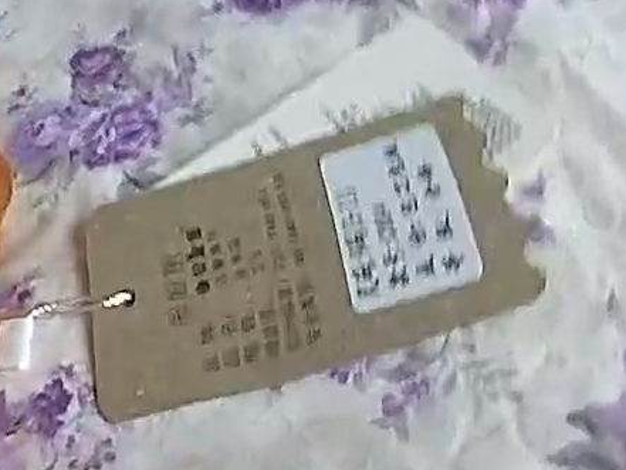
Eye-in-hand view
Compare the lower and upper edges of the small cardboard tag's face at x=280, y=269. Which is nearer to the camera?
the lower edge
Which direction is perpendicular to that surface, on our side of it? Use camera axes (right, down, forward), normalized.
x=-0.17, y=-0.60, z=-0.78
